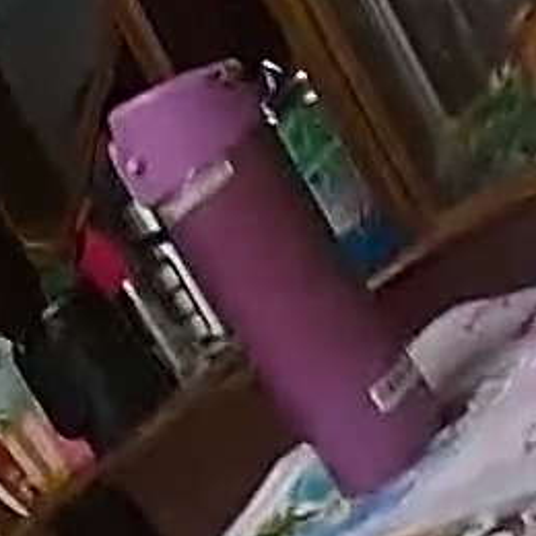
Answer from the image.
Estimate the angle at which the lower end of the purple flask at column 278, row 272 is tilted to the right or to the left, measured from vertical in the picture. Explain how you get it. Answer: Ends: lower column 398, row 475; upper column 172, row 67
Result: 29° to the right
